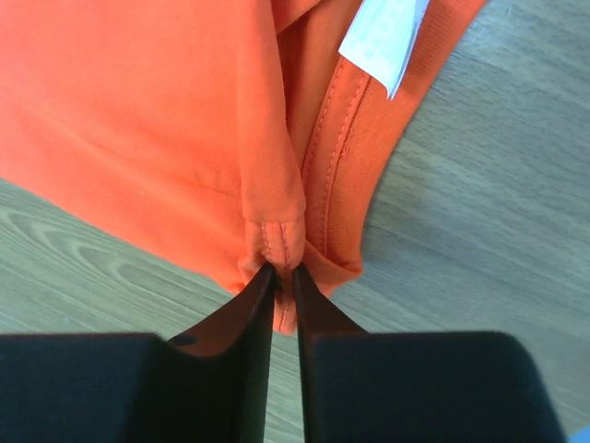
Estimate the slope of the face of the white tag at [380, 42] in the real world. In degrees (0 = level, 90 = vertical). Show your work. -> Normal (right, down, forward): x=-0.40, y=0.28, z=-0.87
Up: x=-0.23, y=0.50, z=-0.84
Result: 17°
